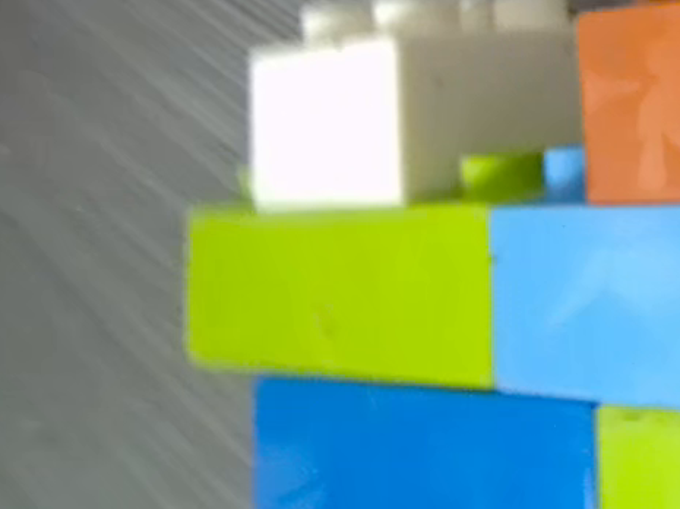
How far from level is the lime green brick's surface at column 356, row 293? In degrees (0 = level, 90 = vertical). 2°.
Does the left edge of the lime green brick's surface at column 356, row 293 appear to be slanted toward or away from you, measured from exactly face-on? Away from me.
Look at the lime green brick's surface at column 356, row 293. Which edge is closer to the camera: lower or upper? The upper edge.
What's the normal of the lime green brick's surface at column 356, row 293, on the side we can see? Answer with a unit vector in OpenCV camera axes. x=-0.87, y=0.19, z=-0.46
